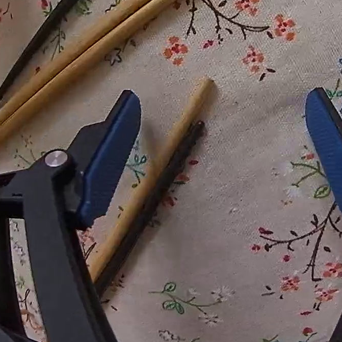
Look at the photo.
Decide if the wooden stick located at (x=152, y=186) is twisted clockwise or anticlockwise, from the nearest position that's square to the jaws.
Clockwise.
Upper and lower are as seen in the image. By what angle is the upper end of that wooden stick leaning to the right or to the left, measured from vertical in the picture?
Right by 31 degrees.
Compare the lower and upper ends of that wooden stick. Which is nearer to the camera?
Upper.
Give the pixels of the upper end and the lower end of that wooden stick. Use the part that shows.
(x=213, y=81) and (x=90, y=288)
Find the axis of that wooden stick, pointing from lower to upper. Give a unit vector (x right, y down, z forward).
(0.46, -0.80, -0.39)
